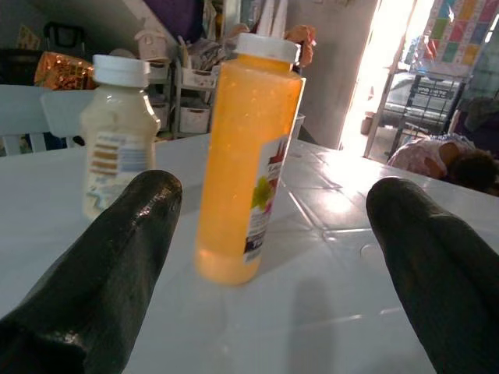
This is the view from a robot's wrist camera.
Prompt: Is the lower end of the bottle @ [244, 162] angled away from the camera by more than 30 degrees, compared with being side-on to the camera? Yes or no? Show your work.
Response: Ends: lower [219, 283]; upper [271, 36]
Axis, upper to lower (right, down, forward): x=-0.21, y=0.92, z=0.34
Result: No

